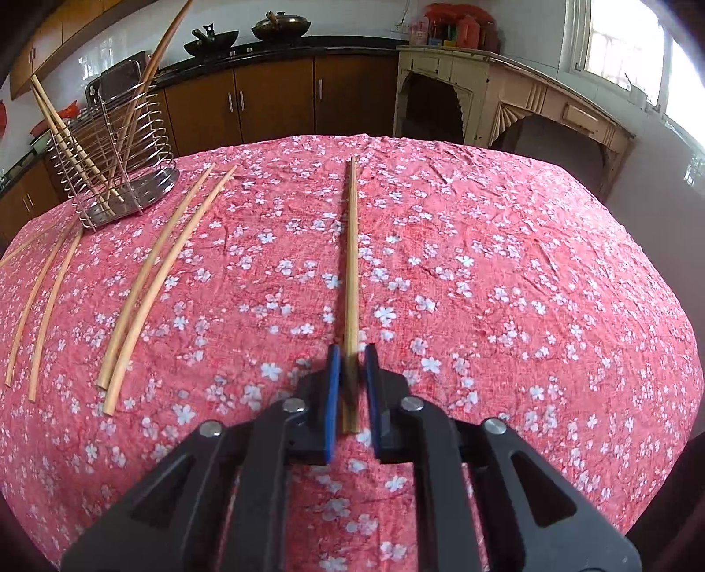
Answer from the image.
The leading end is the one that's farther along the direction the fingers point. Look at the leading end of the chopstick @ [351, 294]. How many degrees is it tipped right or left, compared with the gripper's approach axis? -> 0 degrees
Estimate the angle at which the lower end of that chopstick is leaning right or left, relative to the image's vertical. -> left by 1 degree
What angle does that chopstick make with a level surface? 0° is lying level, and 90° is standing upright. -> 1 degree
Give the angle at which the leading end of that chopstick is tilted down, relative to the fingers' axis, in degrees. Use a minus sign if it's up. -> -35
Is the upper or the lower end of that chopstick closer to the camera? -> lower
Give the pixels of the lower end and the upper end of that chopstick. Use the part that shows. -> [350, 433] and [352, 155]
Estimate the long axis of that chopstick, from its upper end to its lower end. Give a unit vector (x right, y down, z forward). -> (0.00, 0.76, -0.65)
